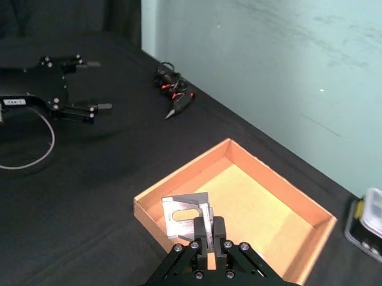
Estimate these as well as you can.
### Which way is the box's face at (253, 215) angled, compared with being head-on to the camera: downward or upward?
Upward.

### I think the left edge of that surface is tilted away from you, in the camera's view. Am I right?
No.

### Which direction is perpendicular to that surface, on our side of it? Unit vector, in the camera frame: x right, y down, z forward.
(0.21, -0.72, -0.67)

